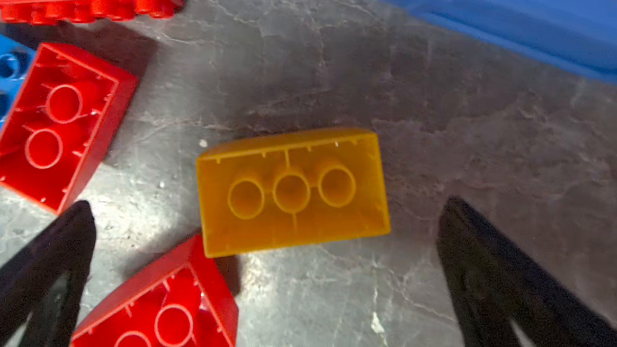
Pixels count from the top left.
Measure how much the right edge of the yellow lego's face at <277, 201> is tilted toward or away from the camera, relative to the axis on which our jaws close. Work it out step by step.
Normal (right, down, forward): x=0.10, y=0.21, z=-0.97
Line between the fingertips: x=0.99, y=-0.01, z=0.12
Result: Toward the camera by 1 degree.
